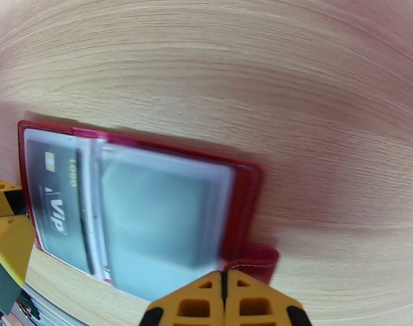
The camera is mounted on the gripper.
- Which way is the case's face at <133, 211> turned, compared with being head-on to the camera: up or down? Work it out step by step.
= Normal (right, down, forward): (-0.15, 0.22, -0.96)
Result: Down.
